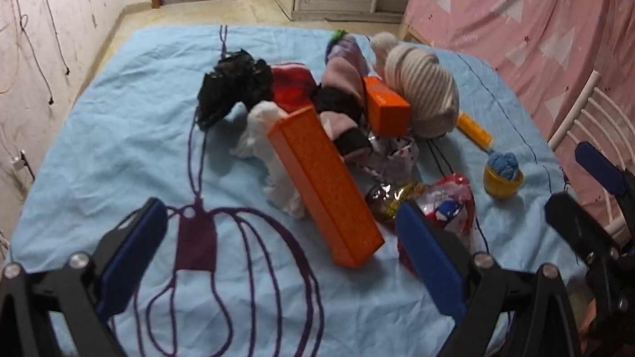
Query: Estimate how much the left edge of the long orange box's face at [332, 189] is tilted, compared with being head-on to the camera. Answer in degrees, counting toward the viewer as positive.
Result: 24
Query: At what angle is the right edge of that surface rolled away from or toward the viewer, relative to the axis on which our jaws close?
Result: 12 degrees away
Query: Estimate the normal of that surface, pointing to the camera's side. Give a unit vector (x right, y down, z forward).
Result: (0.35, -0.05, -0.93)
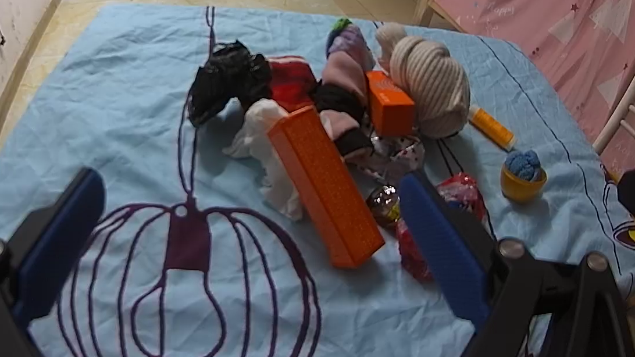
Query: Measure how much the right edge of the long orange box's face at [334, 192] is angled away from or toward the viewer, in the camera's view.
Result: 28 degrees away
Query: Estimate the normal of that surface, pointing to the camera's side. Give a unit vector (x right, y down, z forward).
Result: (0.42, -0.12, -0.90)
